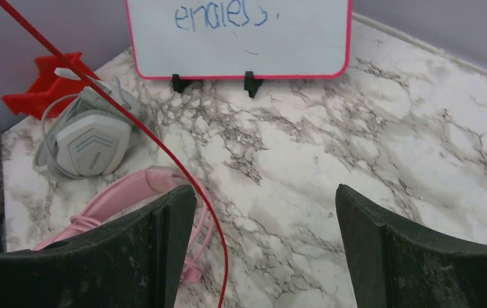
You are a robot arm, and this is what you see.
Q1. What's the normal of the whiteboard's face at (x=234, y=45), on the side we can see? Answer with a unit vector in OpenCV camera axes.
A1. [-0.50, 0.27, -0.82]

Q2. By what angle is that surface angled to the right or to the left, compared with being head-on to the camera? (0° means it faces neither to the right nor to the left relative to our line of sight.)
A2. 32 deg left.

